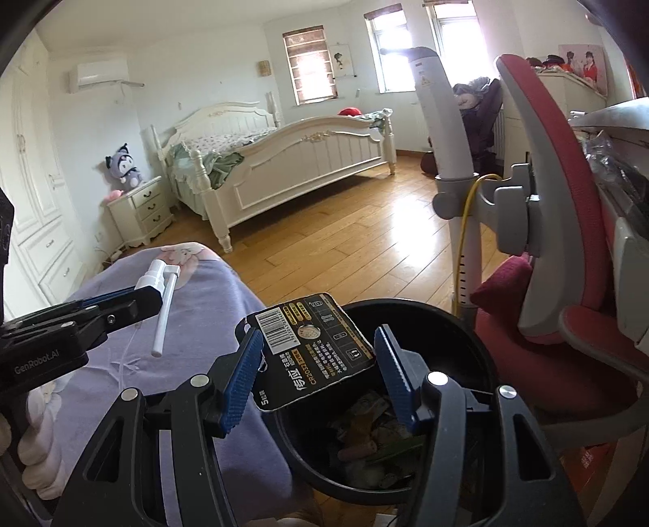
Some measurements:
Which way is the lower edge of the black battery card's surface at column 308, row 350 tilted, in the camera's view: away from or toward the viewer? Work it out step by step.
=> Normal (right, down, forward): x=0.02, y=-0.78, z=-0.63
Result: Toward
